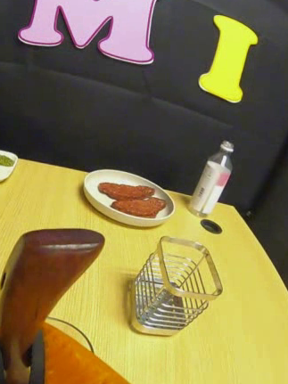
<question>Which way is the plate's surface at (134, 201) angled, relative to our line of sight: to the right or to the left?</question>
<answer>right</answer>
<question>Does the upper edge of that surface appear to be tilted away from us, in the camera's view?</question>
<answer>yep</answer>
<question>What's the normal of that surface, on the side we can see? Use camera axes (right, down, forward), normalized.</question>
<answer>x=0.29, y=-0.85, z=-0.44</answer>
